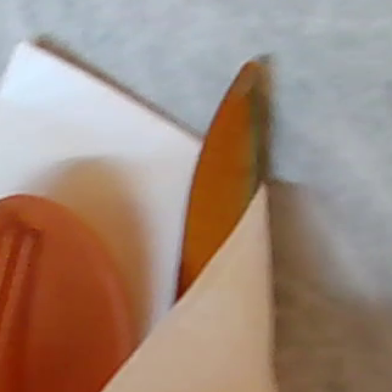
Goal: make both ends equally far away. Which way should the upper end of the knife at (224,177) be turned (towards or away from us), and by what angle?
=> Turn it towards us by 10 degrees.
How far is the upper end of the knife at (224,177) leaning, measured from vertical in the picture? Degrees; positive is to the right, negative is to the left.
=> 18
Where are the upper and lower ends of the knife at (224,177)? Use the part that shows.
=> (261,56) and (183,299)
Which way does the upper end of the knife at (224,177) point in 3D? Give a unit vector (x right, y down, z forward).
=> (0.32, -0.94, 0.13)
